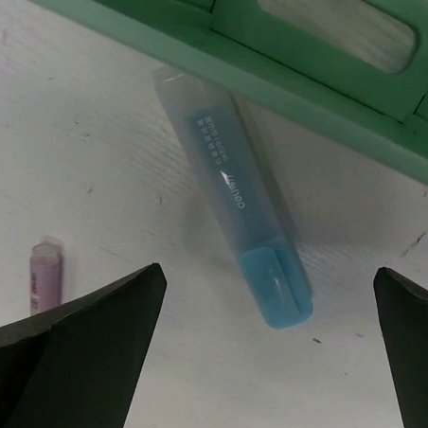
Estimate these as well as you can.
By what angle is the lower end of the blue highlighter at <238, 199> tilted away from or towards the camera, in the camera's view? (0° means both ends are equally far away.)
13° away
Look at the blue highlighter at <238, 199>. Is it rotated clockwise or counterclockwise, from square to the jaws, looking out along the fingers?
counterclockwise
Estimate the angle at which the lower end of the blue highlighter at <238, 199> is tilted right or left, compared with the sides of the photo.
24° right
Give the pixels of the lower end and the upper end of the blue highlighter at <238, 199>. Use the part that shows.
<294, 325> and <178, 61>
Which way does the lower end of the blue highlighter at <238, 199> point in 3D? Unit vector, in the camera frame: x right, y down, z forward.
[0.41, 0.89, 0.20]
